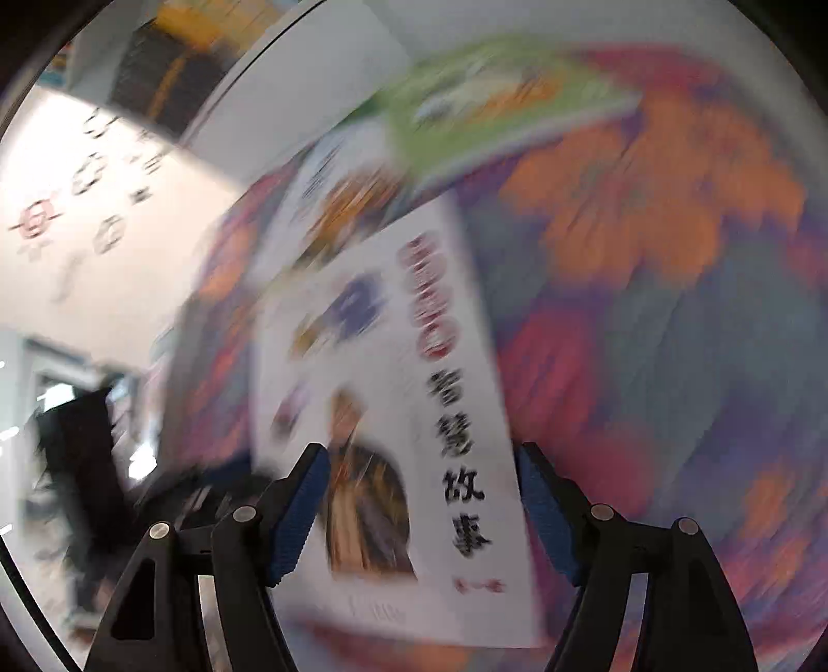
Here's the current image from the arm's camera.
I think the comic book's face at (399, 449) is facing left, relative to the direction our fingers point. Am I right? yes
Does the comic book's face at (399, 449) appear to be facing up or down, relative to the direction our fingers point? up
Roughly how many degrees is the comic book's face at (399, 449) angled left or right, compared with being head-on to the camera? left by 34 degrees
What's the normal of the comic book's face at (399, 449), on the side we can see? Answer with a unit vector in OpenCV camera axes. [-0.53, -0.32, -0.79]
